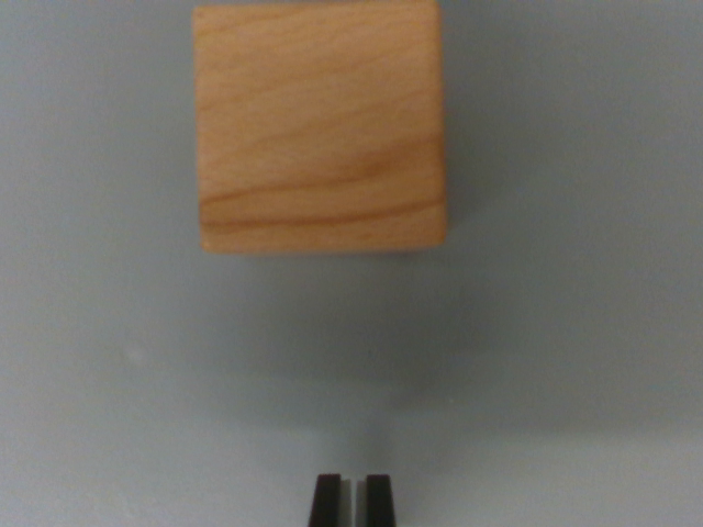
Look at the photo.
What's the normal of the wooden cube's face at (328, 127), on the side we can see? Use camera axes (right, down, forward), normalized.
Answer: x=0.00, y=0.02, z=-1.00
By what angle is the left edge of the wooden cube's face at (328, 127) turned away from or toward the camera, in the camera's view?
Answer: 2° away from the camera.
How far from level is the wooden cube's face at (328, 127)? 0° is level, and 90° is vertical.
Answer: 1°.
